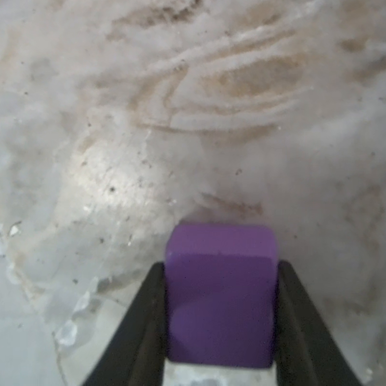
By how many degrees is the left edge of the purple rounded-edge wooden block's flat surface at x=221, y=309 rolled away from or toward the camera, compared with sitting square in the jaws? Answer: Away by 4 degrees.
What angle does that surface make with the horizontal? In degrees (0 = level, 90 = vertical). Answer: 3 degrees.
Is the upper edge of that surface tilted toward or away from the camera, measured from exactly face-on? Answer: Toward.
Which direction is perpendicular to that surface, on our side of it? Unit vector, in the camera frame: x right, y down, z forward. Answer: (-0.14, 0.30, -0.94)
